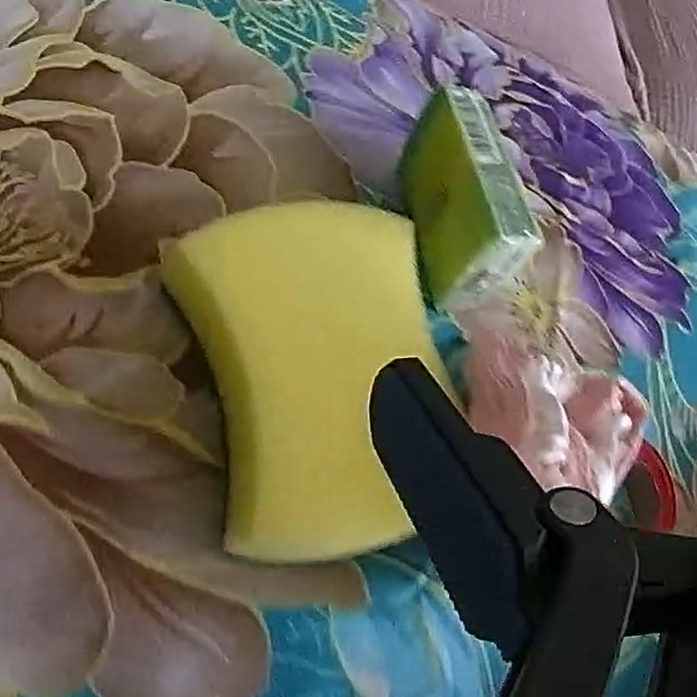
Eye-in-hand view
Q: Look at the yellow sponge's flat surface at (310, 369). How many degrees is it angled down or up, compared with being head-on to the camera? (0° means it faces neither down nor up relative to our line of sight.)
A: 20° up
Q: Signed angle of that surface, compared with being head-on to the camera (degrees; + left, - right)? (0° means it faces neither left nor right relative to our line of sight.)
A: -24
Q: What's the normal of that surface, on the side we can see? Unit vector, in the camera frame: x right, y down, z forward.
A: [0.43, -0.35, -0.83]
